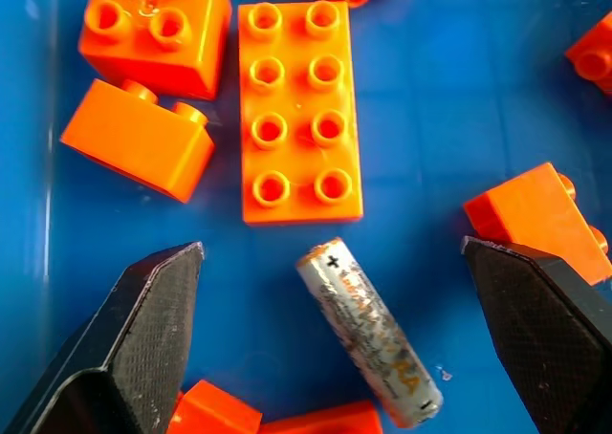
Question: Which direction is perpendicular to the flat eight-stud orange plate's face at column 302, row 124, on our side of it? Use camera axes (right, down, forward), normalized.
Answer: (-0.02, -0.14, -0.99)

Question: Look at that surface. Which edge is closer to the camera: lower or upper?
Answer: Lower.

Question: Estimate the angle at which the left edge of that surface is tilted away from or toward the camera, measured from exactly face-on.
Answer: 2° away.

